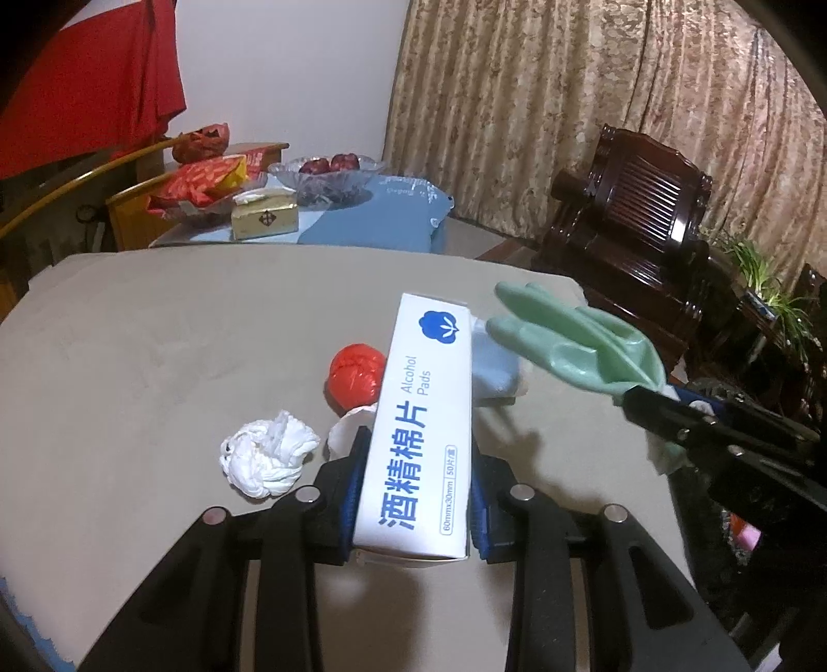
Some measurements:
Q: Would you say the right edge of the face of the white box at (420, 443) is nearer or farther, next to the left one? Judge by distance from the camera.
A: Farther
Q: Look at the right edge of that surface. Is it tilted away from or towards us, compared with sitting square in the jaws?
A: Away from us
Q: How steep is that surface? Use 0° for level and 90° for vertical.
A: 6 degrees
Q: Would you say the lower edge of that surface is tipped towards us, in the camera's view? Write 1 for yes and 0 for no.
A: 1
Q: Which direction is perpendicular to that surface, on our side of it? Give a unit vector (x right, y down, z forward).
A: x=0.16, y=-0.69, z=-0.71
